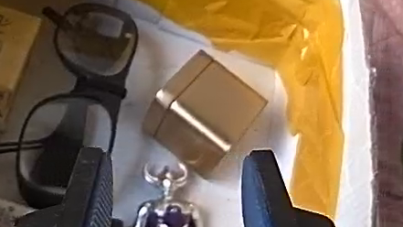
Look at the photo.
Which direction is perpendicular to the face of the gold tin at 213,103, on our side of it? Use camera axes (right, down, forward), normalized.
x=0.29, y=-0.42, z=-0.86
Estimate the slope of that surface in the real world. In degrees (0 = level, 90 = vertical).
4 degrees.
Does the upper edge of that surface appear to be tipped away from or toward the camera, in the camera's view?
Away.
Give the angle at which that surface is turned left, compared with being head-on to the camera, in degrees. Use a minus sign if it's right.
-20
